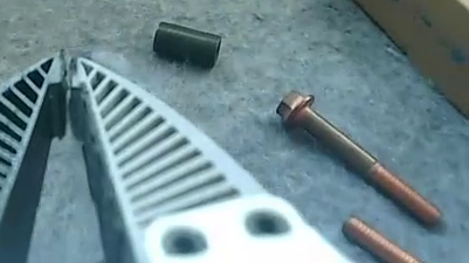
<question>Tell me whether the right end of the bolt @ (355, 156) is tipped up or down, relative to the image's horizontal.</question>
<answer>Down</answer>
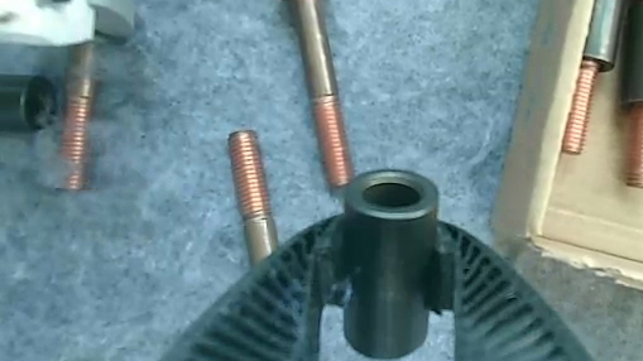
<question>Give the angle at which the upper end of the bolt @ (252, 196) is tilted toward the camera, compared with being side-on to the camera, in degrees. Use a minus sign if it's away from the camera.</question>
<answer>-8</answer>
